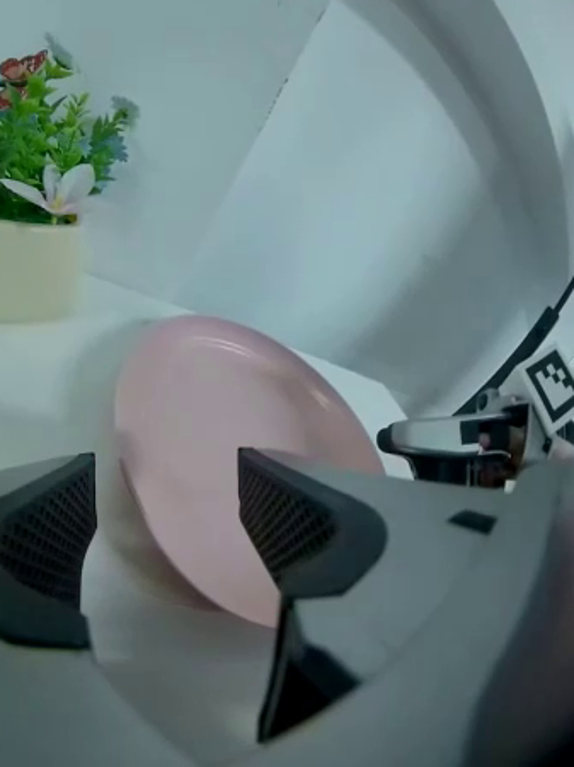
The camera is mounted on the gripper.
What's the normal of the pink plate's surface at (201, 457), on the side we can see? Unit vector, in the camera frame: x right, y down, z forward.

[0.64, -0.62, -0.46]

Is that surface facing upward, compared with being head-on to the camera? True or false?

true

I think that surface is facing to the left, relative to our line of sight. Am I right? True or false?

false

